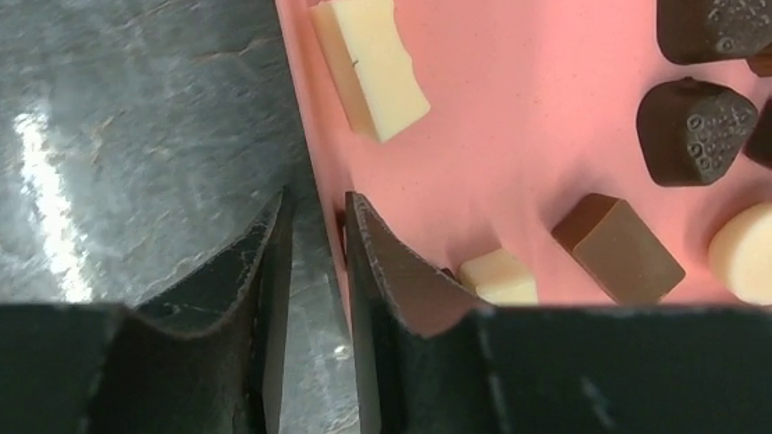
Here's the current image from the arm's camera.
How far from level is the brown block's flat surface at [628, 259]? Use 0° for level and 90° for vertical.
9°.
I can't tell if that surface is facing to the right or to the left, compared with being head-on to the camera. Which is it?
Right.
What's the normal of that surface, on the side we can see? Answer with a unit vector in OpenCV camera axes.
(0.32, 0.17, -0.93)
